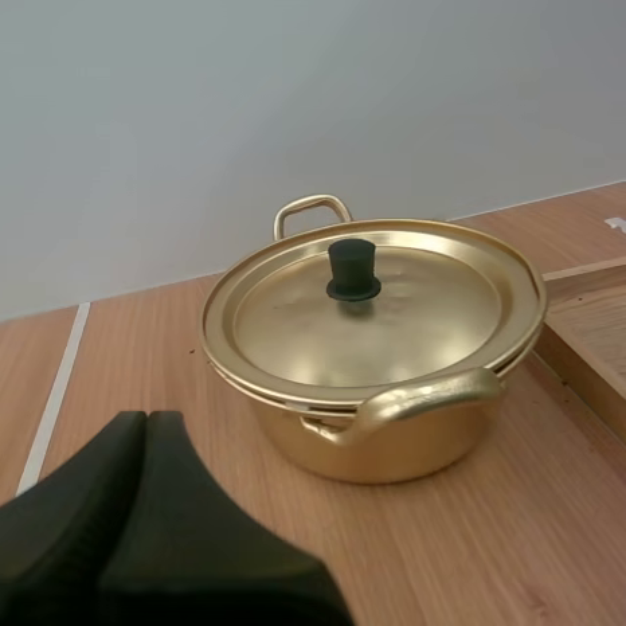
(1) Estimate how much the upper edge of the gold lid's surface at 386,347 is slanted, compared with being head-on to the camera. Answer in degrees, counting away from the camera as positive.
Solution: 51
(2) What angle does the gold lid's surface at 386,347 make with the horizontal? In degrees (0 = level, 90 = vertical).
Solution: 1°
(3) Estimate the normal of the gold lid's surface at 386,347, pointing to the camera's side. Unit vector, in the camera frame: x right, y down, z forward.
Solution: (-0.15, -0.82, -0.56)
